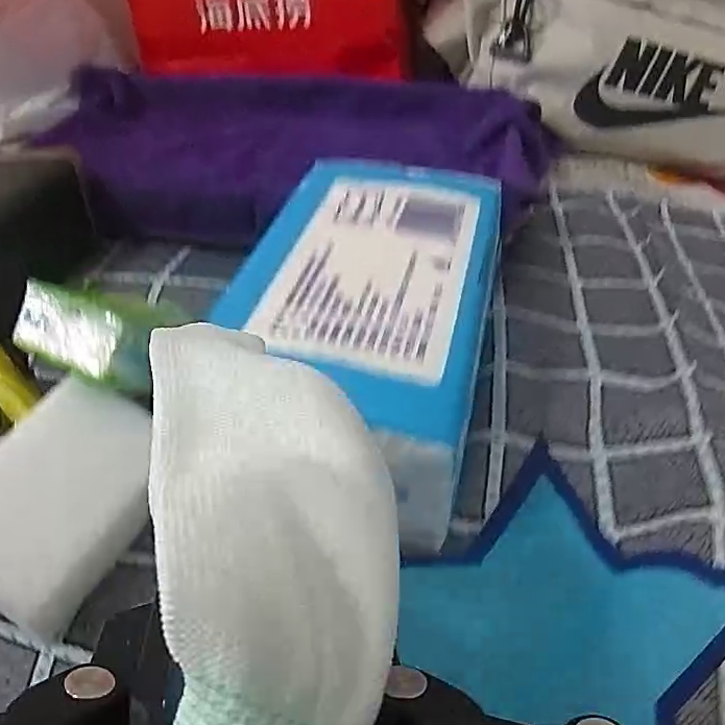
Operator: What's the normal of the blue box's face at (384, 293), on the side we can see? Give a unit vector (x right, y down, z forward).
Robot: [0.02, -0.72, -0.69]
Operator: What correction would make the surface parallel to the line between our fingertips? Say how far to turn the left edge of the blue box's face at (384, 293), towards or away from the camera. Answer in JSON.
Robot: {"turn": "towards", "degrees": 7}
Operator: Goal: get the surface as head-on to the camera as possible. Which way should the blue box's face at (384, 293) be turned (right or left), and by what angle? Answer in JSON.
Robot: {"turn": "left", "degrees": 3}
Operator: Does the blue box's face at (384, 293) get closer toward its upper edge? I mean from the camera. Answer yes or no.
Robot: No
